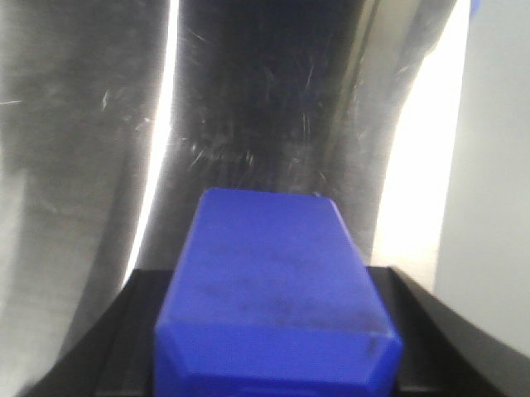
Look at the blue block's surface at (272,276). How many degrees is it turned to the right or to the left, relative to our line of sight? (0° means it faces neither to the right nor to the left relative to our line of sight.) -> 5 deg to the right
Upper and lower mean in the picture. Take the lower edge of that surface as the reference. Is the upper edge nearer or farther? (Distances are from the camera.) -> farther
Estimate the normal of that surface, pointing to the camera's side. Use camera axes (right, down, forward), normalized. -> (0.04, -0.92, -0.40)
